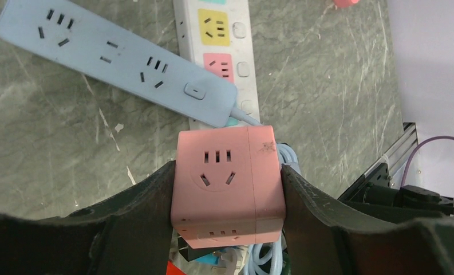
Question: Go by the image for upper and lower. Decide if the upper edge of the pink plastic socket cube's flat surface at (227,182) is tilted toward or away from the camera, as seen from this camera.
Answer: away from the camera

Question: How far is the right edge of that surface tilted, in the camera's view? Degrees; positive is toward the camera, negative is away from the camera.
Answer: 4

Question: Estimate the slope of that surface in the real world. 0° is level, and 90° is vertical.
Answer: 46°

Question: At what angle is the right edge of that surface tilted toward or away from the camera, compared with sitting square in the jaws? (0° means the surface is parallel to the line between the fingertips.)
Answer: 0°

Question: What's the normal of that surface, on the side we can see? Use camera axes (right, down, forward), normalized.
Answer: (-0.06, -0.46, -0.89)

